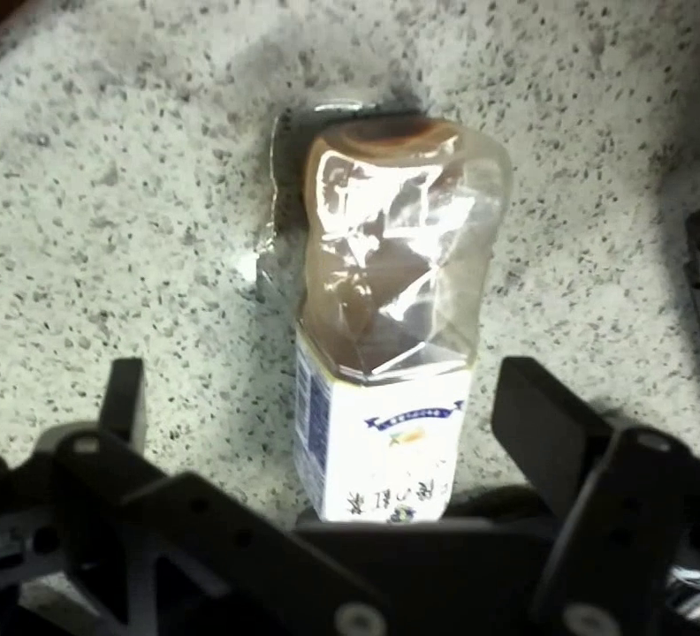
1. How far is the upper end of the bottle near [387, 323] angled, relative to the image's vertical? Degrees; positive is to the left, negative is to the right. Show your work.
Ends: upper [409, 115]; lower [366, 528]
Result: -6
